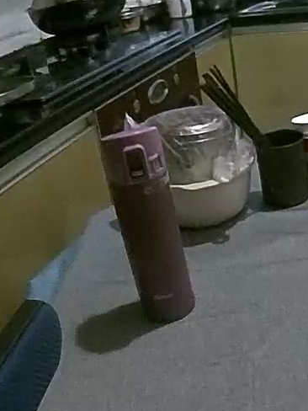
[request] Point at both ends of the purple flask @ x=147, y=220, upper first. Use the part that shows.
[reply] x=126, y=116 and x=171, y=323
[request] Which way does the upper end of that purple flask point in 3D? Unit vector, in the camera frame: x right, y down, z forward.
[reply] x=-0.18, y=-0.88, z=-0.45
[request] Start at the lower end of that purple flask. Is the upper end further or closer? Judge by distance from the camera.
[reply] closer
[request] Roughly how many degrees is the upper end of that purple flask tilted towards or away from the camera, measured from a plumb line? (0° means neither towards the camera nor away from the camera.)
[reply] towards the camera by 1 degree
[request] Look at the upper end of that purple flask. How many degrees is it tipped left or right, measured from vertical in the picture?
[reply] left by 12 degrees
